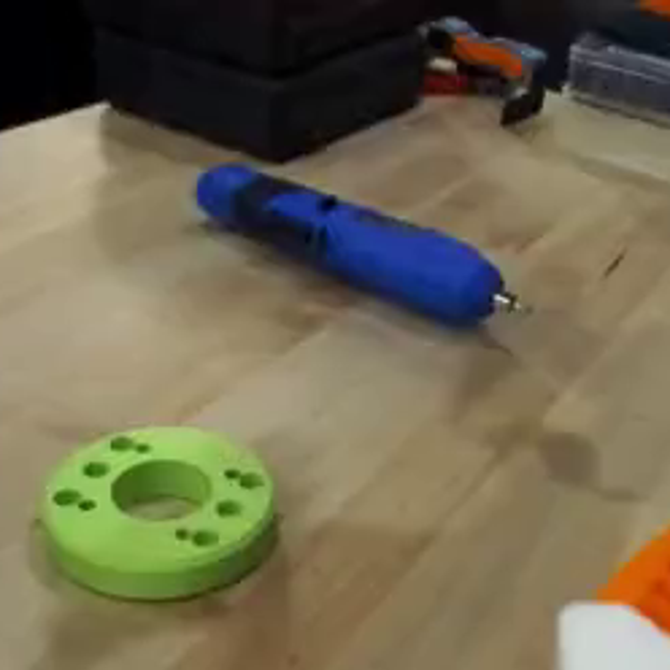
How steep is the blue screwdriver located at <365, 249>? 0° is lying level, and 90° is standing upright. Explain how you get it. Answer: Ends: right <519, 311>; left <199, 182>
Axis, left to right (right, down, forward): (0.79, 0.34, -0.51)
Up: (0.06, -0.87, -0.50)
Result: 1°
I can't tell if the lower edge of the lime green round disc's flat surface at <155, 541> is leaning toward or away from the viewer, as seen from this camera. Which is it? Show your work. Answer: Normal (right, down, forward): (0.06, -0.86, -0.51)
Result: Toward
